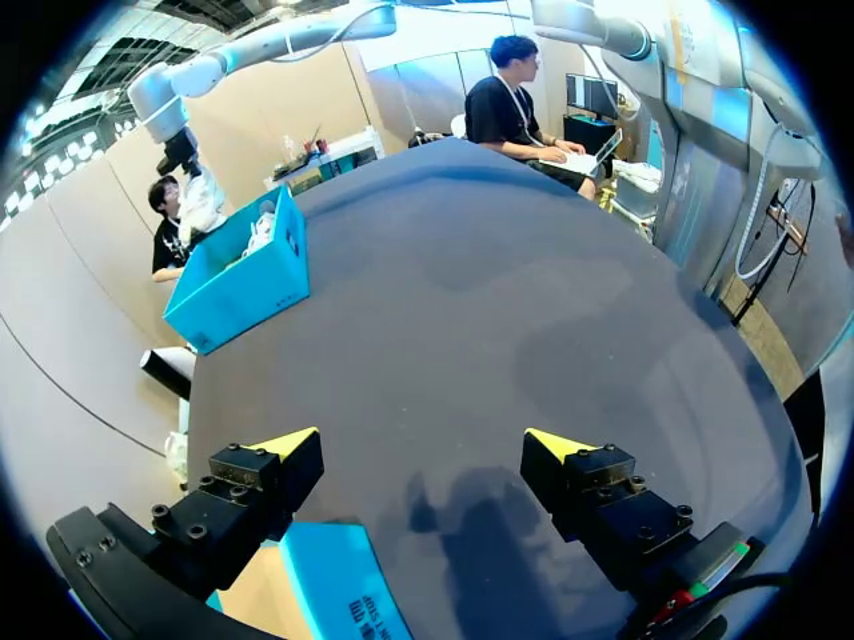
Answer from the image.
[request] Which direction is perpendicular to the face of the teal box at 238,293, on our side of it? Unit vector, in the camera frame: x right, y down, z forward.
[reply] (0.39, 0.68, -0.62)
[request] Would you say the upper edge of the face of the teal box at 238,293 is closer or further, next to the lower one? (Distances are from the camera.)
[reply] closer
